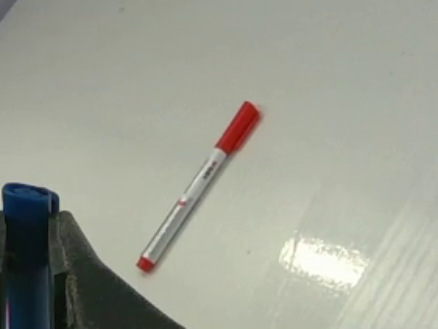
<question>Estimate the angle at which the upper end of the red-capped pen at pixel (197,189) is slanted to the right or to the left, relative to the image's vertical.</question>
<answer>35° to the right</answer>
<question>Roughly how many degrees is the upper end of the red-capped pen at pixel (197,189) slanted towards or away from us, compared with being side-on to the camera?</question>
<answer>15° away from us</answer>
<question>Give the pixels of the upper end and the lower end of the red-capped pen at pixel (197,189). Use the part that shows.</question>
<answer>(255,106) and (140,269)</answer>
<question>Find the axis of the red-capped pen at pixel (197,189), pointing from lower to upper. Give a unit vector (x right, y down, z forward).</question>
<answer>[0.54, -0.79, 0.30]</answer>
